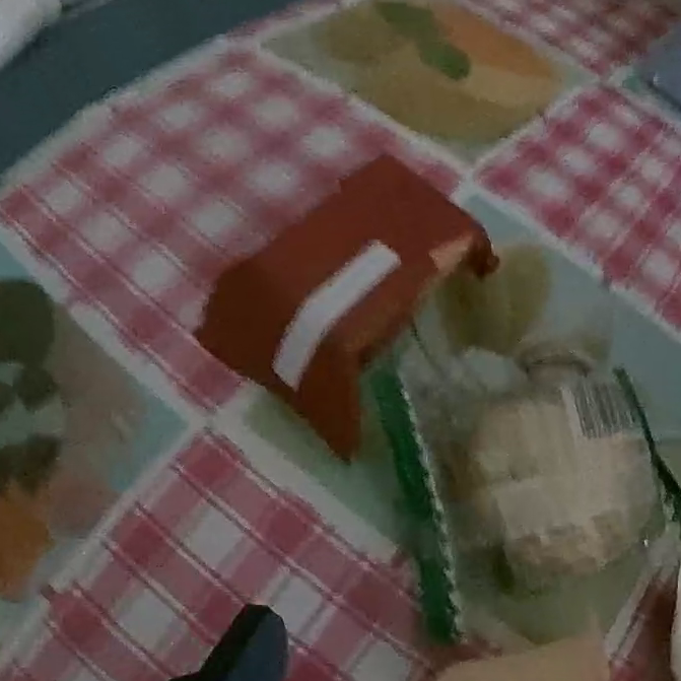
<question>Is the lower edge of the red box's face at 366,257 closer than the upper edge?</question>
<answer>yes</answer>
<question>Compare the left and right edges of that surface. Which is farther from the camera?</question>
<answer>right</answer>
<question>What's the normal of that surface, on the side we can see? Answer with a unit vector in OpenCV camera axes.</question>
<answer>[0.13, -0.50, -0.86]</answer>
